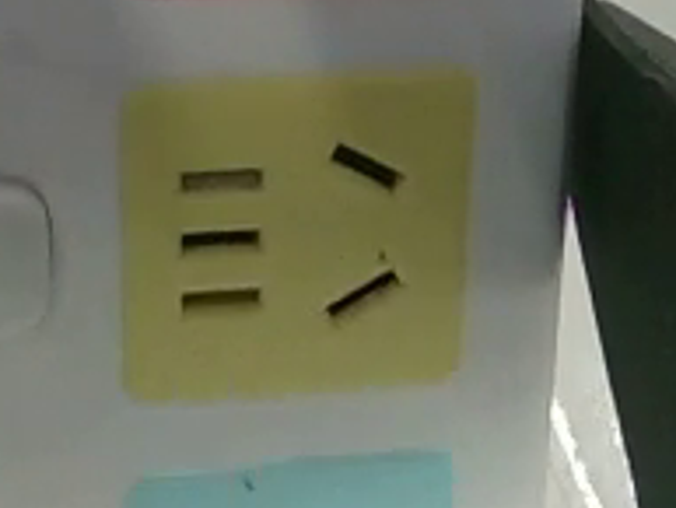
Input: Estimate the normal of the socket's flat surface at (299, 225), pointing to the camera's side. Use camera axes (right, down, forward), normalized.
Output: [0.21, 0.47, -0.86]
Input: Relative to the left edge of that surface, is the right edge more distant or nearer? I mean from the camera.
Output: more distant
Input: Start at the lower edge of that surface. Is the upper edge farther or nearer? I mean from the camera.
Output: nearer
